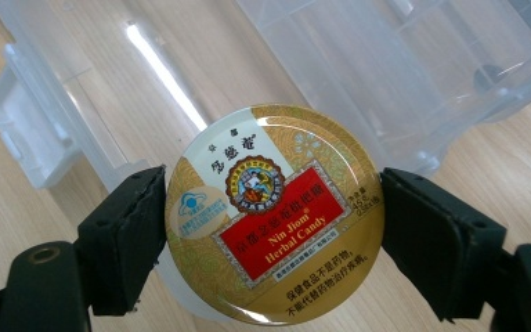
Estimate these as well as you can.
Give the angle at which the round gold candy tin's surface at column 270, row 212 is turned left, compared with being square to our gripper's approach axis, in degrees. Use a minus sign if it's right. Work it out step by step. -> Normal (right, down, forward): [0.11, -0.03, -0.99]
Fingers: [-0.07, -0.31, 0.95]
Result: -2
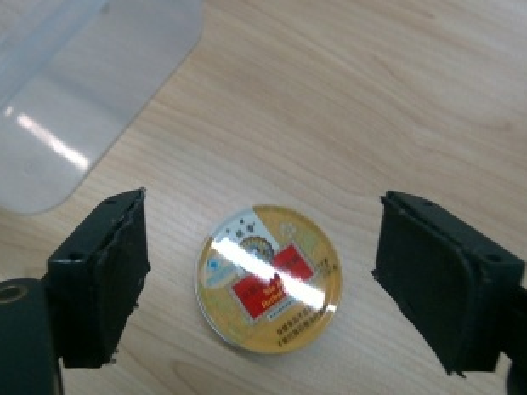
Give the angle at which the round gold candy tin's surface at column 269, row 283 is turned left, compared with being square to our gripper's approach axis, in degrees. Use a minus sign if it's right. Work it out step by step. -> Normal (right, down, forward): [0.11, -0.34, -0.93]
Fingers: [-0.09, -0.33, 0.94]
Result: -1
